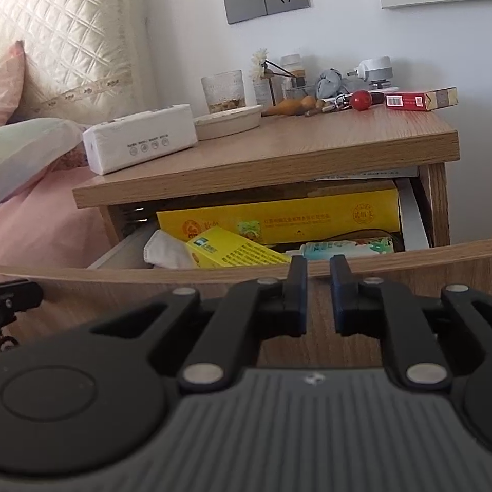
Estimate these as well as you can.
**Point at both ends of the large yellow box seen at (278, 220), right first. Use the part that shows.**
(399, 213) and (157, 224)

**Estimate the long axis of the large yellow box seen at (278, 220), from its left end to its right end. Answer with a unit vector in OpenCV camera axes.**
(0.95, -0.03, -0.32)

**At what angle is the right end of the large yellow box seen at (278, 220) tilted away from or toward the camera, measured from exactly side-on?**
15° toward

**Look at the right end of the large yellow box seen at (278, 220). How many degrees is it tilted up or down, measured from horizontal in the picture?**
3° up

